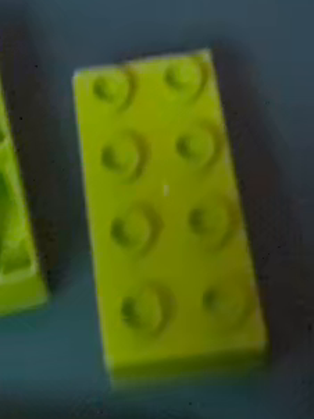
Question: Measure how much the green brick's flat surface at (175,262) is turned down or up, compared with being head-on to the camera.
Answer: 19 degrees up

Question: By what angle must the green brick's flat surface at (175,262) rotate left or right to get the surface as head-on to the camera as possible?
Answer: turn it 1 degree right

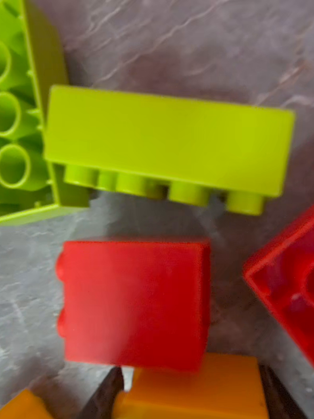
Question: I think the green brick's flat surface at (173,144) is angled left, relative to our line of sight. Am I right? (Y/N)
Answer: Y

